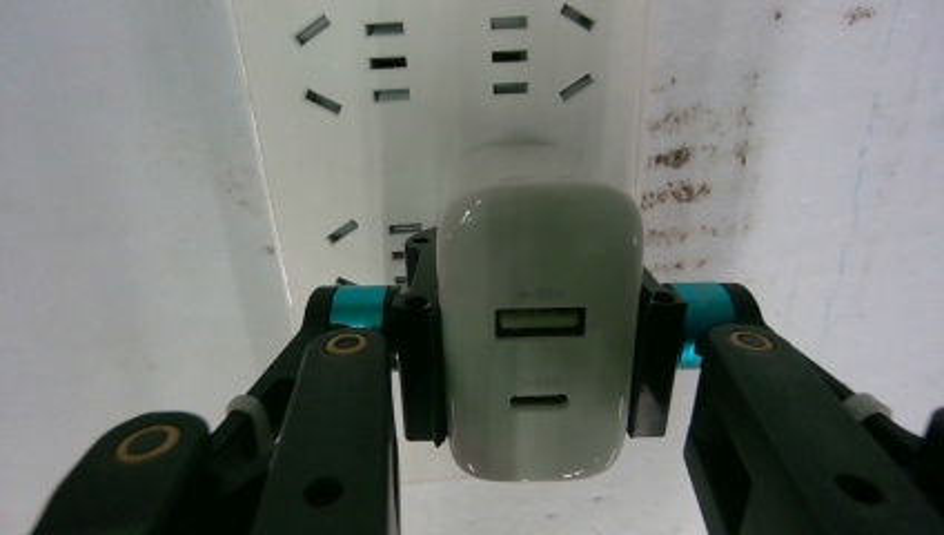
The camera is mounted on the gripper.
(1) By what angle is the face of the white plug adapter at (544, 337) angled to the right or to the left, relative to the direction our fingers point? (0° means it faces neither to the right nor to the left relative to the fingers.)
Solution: Right by 2°
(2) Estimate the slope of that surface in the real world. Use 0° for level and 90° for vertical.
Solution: 4°
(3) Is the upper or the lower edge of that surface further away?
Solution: Lower
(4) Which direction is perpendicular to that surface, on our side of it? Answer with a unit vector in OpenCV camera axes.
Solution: x=0.04, y=0.31, z=-0.95
